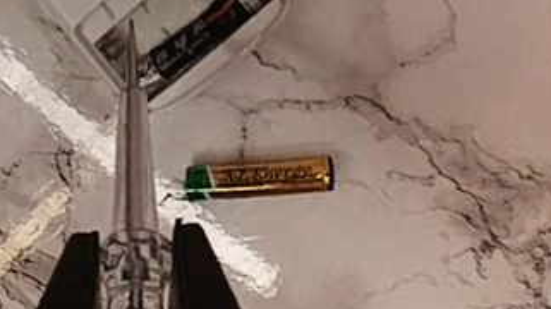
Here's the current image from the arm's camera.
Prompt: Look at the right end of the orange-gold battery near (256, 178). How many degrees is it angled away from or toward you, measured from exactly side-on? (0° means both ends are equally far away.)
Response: Toward by 5 deg.

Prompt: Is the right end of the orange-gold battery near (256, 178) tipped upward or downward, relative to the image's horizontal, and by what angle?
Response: Up by 4 deg.

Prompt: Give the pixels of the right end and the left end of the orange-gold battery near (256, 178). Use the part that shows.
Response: (333, 172) and (180, 182)

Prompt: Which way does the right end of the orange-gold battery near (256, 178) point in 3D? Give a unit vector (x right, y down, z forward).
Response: (1.00, -0.07, -0.05)

